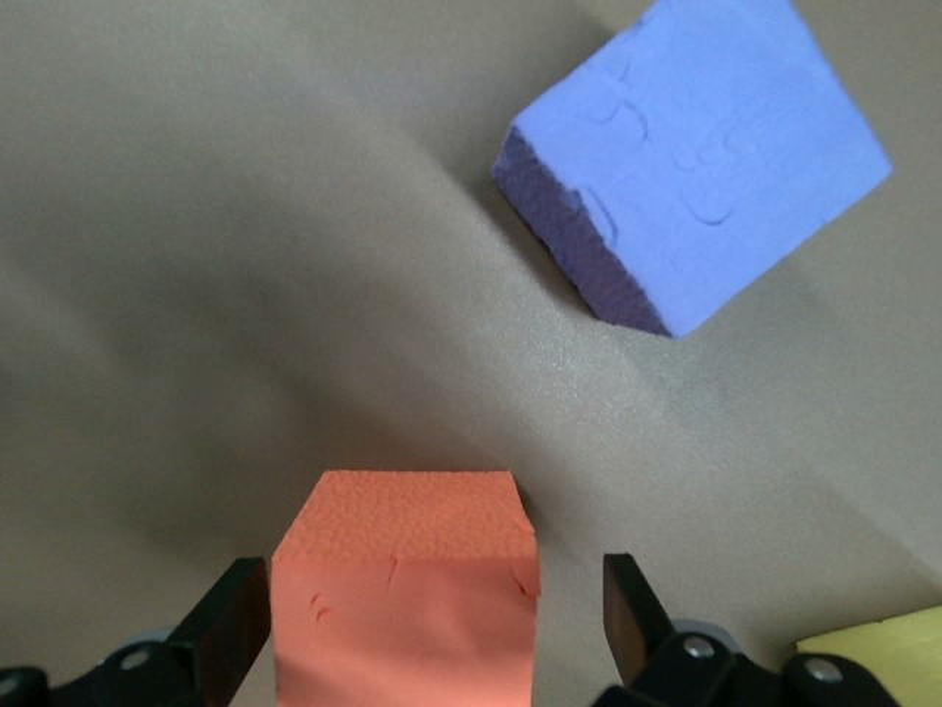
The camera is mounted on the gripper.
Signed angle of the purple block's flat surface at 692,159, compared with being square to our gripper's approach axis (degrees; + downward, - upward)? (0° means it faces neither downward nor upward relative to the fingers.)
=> 0
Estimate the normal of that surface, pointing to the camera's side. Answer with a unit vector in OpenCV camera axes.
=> (0.04, 0.12, -0.99)
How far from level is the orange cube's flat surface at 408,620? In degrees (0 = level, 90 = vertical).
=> 2 degrees
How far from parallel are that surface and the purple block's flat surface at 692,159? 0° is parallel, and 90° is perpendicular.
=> 2 degrees
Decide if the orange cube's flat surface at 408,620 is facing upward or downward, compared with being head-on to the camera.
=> Down
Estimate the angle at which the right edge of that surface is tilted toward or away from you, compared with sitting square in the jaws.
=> Away by 2 degrees
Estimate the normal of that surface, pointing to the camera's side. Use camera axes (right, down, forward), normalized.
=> (0.04, 0.08, -1.00)
